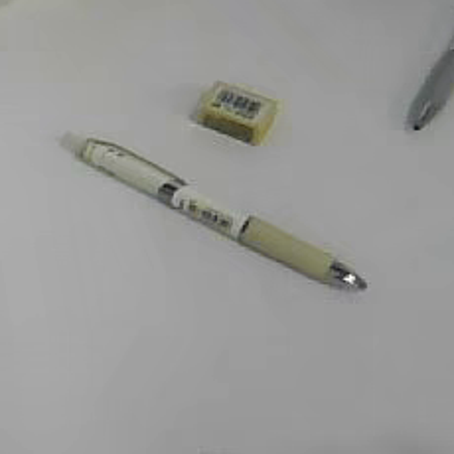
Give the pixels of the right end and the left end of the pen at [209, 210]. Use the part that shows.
[364, 290] and [65, 135]
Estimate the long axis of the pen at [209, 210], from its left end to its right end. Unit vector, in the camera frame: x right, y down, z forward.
(0.86, 0.47, -0.20)
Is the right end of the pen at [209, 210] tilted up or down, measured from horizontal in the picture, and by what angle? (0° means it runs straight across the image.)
Down by 27 degrees
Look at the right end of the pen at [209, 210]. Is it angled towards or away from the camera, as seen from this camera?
Towards
